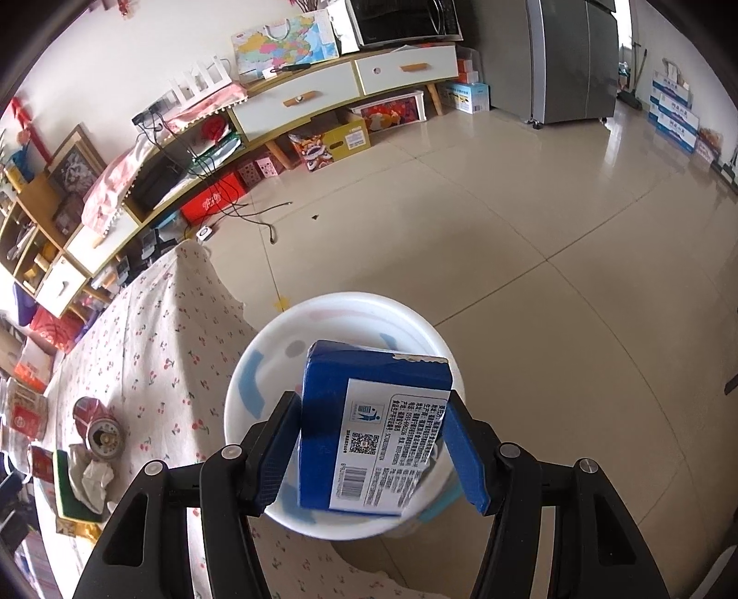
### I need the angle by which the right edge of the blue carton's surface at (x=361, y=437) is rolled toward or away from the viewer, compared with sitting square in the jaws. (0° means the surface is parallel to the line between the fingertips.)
2 deg toward

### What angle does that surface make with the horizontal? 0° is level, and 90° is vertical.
39 deg

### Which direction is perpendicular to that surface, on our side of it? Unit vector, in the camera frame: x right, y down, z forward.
x=-0.04, y=0.07, z=-1.00

